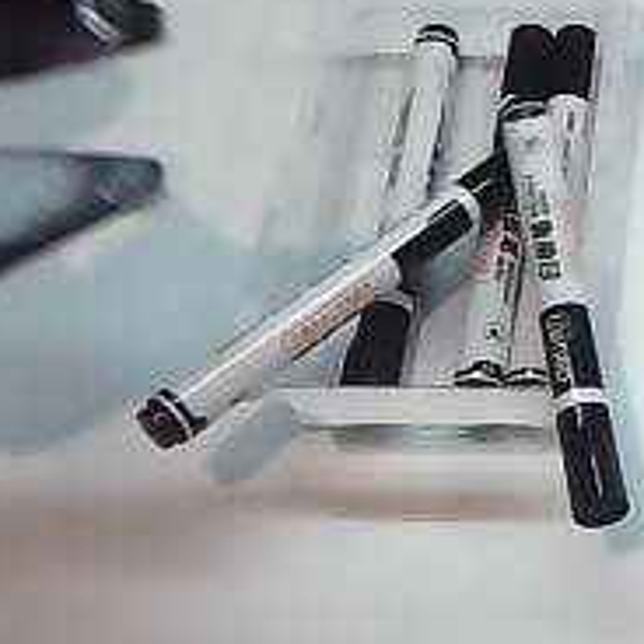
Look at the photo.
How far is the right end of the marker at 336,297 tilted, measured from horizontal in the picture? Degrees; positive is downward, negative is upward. -36
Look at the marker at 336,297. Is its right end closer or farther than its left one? farther
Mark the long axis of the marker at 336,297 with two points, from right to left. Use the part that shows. 512,169 and 147,435
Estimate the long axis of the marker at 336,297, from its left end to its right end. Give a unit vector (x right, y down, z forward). [0.75, -0.58, 0.31]
